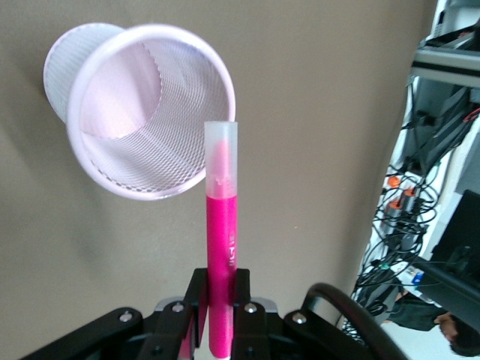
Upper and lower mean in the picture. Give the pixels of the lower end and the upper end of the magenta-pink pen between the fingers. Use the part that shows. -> column 222, row 358 and column 220, row 121
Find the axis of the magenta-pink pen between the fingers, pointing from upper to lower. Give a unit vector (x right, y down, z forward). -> (-0.01, 0.98, 0.19)
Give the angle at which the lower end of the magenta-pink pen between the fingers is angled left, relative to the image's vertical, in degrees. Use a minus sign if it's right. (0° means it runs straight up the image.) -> -1
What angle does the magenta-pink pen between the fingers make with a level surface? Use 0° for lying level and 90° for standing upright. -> 16 degrees.
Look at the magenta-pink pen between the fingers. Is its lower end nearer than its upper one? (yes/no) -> No.
